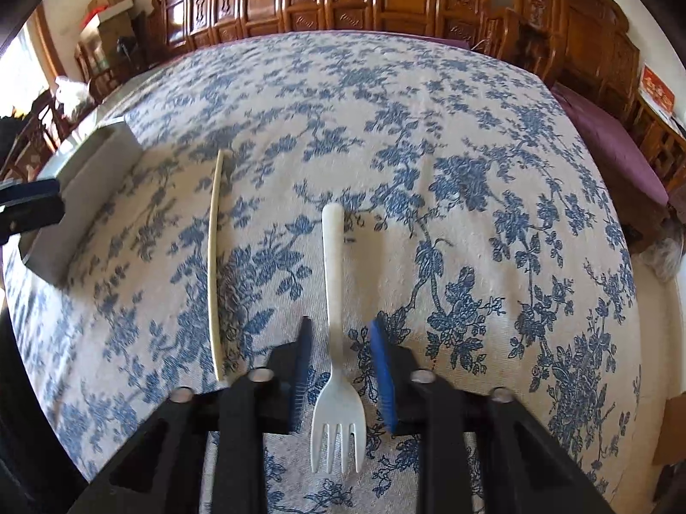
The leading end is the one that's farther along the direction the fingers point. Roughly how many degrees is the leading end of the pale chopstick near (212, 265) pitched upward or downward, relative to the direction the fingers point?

Upward by 45°

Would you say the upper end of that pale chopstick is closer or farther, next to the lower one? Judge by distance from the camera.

Farther

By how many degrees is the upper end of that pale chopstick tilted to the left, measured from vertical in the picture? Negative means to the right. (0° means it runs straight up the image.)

0

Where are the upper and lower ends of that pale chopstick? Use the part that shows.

(221, 149) and (220, 381)

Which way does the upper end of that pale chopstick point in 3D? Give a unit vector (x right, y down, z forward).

x=-0.25, y=-0.83, z=0.50

